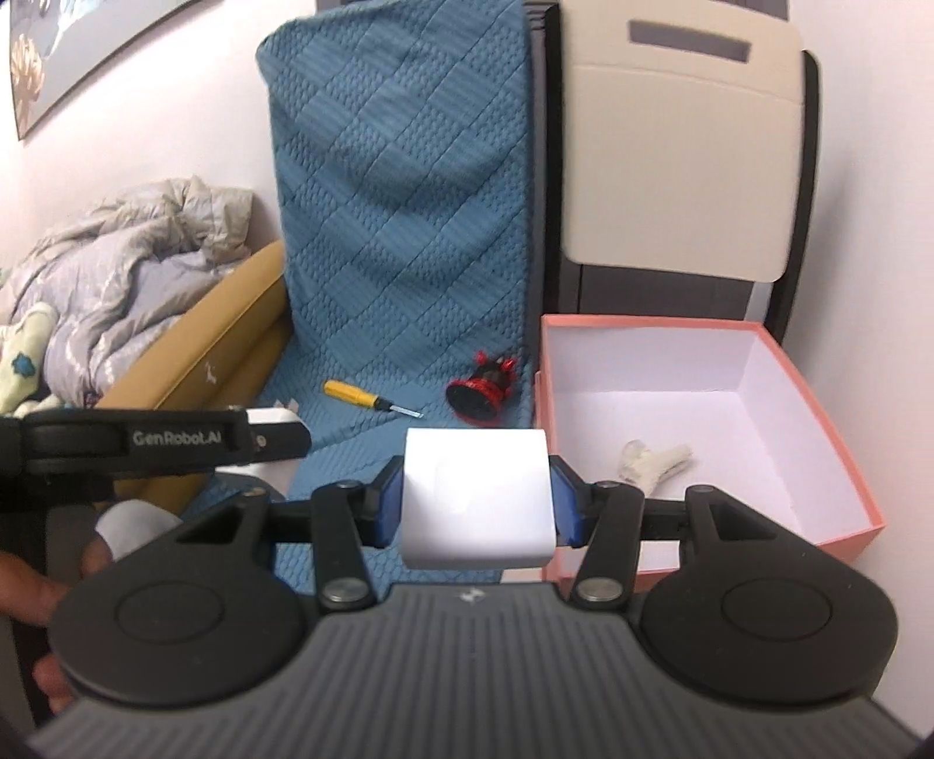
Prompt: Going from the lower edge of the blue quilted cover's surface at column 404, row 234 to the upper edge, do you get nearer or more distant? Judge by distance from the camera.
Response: Nearer.

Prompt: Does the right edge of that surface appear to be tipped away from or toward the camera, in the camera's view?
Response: Toward the camera.

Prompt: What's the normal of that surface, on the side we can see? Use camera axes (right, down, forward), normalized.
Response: (-0.24, 0.48, -0.84)

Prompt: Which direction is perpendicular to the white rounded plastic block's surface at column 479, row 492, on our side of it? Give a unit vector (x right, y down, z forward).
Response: (0.00, -0.51, -0.86)

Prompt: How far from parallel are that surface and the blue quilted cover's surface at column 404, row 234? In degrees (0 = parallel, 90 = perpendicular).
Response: 61 degrees.

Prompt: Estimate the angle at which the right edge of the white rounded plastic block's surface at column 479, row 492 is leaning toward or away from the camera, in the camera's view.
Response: Away from the camera by 1 degree.

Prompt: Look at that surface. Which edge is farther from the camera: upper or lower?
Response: The upper edge.

